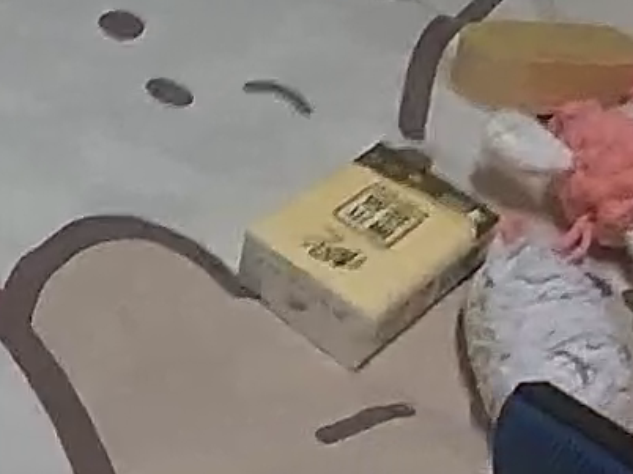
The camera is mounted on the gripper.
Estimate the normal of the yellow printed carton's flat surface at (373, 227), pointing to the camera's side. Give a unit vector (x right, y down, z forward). [0.16, -0.71, -0.68]
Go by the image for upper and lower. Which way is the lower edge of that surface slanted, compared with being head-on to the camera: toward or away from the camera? toward the camera
